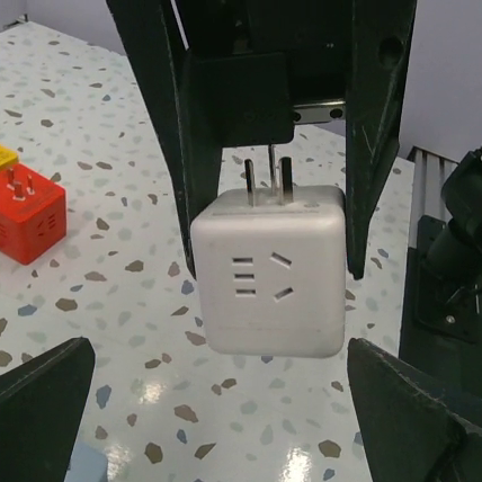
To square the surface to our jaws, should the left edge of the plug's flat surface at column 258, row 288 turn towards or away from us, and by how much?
turn it 13° towards us
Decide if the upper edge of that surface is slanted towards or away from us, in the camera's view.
towards
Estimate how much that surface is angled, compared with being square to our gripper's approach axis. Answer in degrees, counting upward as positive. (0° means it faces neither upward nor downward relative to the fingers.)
26
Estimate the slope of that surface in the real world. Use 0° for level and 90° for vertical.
68°
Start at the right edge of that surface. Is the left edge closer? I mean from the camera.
nope
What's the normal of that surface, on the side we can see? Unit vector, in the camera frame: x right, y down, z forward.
(-0.22, 0.30, -0.93)
